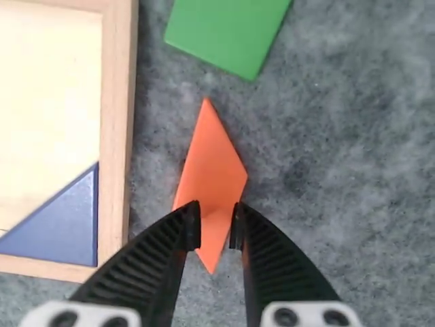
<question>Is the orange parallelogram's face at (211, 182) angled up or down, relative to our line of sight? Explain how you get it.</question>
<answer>Normal (right, down, forward): (-0.05, 0.32, -0.95)
Result: Down.</answer>
